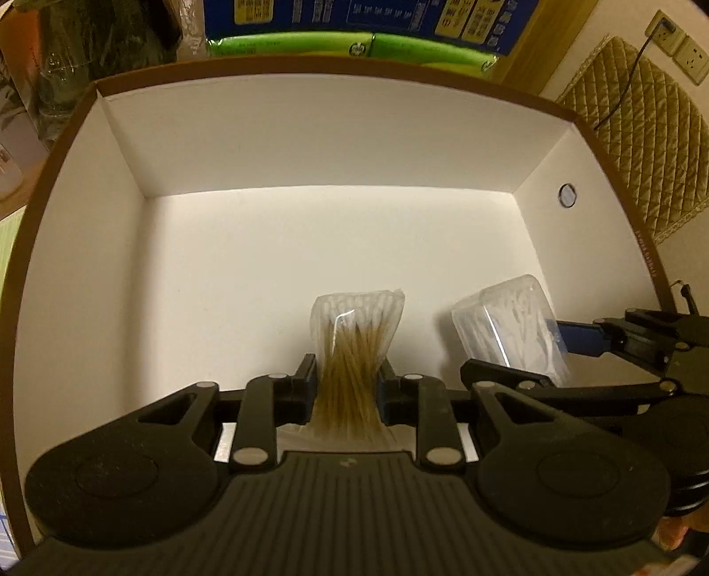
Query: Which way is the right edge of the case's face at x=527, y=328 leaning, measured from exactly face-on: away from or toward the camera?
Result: Away
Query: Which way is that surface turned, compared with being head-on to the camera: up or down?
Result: Up
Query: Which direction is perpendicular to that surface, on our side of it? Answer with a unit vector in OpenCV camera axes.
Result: x=0.21, y=-0.37, z=-0.91
